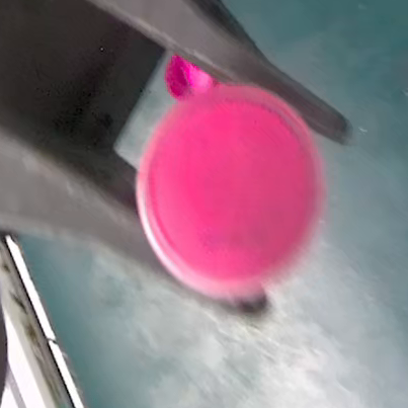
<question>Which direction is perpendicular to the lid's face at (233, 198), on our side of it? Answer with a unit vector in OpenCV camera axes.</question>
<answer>x=-0.03, y=0.01, z=-1.00</answer>
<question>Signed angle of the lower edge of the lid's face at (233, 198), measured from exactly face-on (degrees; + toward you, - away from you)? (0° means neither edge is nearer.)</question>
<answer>0</answer>
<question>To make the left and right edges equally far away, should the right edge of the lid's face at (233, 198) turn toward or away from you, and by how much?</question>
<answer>0 degrees</answer>
